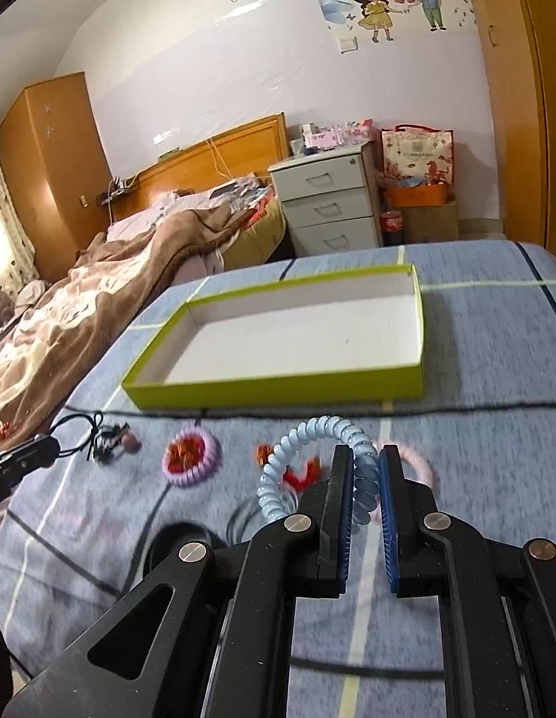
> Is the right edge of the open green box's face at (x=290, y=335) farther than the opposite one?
No.
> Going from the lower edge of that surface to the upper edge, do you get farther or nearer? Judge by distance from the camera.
Farther.
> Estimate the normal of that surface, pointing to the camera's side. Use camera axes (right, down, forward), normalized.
[-0.33, -0.75, -0.58]
